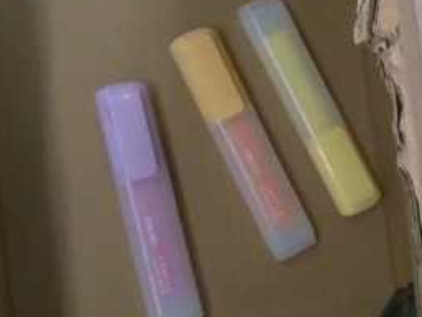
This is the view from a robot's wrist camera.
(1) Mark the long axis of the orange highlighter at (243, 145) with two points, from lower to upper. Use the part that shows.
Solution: (296, 253) and (189, 32)
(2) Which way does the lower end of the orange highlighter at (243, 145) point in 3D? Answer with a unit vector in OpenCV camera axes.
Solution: x=0.43, y=0.90, z=-0.03
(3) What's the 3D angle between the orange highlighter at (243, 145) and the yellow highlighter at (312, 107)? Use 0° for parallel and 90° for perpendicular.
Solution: 4 degrees.
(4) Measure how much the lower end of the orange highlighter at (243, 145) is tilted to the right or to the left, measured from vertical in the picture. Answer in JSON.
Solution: {"direction": "right", "degrees": 26}
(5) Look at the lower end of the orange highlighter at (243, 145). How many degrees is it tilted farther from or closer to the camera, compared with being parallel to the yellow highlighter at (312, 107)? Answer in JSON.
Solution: {"direction": "farther", "degrees": 4}
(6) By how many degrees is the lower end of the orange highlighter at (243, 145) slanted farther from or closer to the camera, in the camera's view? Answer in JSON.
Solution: {"direction": "closer", "degrees": 2}
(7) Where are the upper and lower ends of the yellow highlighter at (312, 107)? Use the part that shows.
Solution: (257, 0) and (365, 210)
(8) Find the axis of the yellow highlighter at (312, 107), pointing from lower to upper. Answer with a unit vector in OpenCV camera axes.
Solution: x=-0.44, y=-0.89, z=0.10
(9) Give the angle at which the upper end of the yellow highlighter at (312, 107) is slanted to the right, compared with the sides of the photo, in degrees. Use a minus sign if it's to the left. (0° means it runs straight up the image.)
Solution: -27
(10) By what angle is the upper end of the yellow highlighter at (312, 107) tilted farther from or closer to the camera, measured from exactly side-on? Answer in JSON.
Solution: {"direction": "farther", "degrees": 6}
